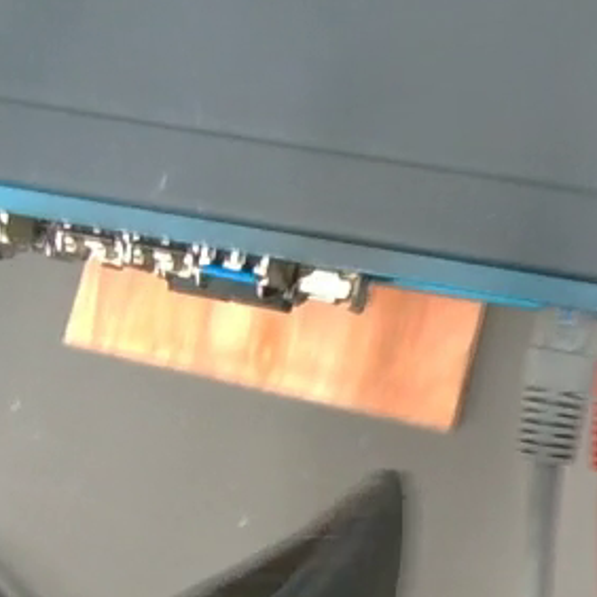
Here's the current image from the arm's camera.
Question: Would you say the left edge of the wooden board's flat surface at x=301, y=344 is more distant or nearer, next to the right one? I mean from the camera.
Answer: More distant

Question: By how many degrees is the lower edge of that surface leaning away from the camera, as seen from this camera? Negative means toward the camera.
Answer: -7

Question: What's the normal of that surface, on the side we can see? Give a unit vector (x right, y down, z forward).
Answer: (-0.35, -0.16, -0.92)

